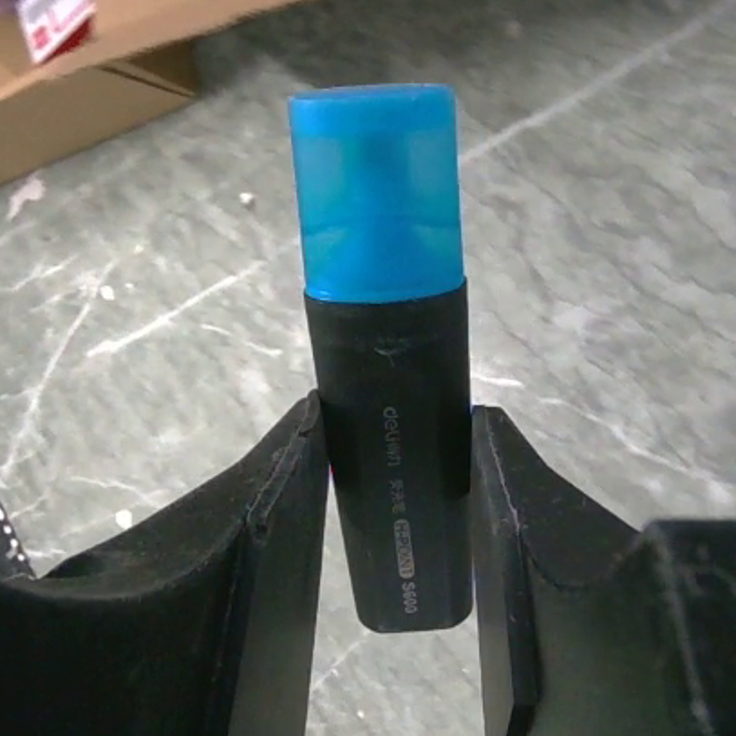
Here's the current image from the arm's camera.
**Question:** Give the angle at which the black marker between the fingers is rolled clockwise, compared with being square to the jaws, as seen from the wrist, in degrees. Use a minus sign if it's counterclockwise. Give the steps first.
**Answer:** Ends: upper (381, 86); lower (407, 631)
Axis, lower to upper (right, down, forward): (-0.06, -0.91, -0.42)
Fingers: (0.06, -0.80, 0.60)
Result: -1

